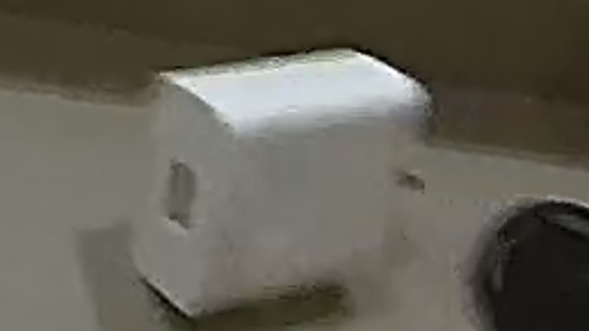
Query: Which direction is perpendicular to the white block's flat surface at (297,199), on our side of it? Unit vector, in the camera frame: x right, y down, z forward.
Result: [0.64, 0.40, -0.65]
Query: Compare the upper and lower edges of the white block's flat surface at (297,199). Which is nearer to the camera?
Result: The upper edge
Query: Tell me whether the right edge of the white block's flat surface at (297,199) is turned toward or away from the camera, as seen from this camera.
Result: Away from the camera
